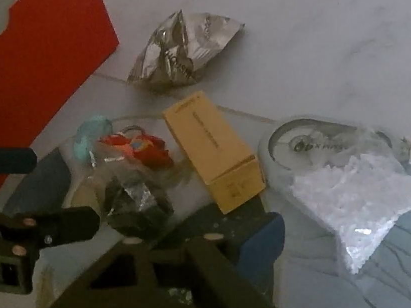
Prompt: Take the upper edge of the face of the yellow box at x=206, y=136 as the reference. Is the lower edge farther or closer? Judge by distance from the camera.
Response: Closer

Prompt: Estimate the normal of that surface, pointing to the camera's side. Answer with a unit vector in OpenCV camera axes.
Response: [-0.34, -0.61, -0.72]

